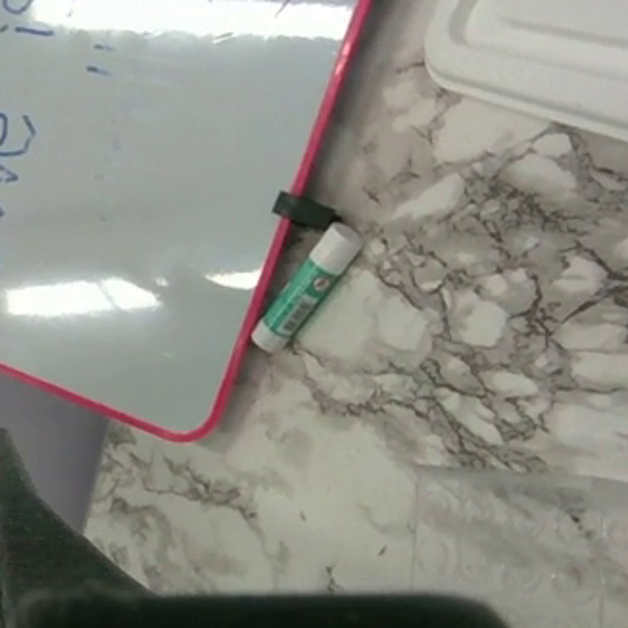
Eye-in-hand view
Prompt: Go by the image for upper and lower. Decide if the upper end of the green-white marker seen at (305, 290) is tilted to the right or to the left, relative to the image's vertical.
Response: Right

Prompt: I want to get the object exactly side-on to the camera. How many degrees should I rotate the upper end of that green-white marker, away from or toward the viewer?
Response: Turn it away from the viewer by 21 degrees

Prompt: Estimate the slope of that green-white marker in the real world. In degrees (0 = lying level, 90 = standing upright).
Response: 0 degrees

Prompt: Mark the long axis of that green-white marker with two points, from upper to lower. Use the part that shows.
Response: (351, 228) and (261, 349)

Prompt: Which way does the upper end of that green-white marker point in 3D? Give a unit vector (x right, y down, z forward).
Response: [0.54, -0.75, -0.38]

